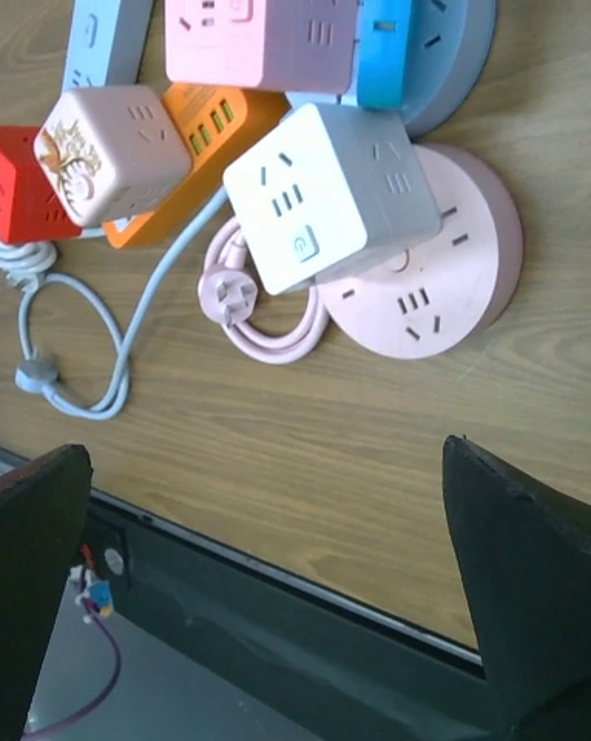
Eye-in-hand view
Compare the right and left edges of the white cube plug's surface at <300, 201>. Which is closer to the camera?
right

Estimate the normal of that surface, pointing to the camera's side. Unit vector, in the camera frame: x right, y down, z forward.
[-0.64, 0.28, -0.72]

